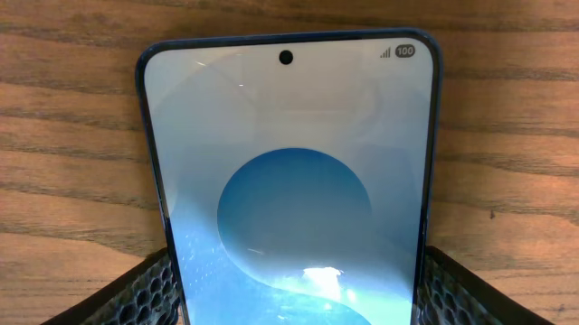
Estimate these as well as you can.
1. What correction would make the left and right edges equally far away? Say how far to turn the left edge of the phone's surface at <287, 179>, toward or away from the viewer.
Turn it toward the viewer by 2°
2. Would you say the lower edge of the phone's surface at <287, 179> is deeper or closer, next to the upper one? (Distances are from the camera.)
Deeper
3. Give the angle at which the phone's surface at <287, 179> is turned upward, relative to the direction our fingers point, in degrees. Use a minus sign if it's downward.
9
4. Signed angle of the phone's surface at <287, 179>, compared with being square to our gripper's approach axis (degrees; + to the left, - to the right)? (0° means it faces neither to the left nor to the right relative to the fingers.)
1
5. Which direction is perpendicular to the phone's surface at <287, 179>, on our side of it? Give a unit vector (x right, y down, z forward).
x=-0.03, y=0.29, z=-0.96
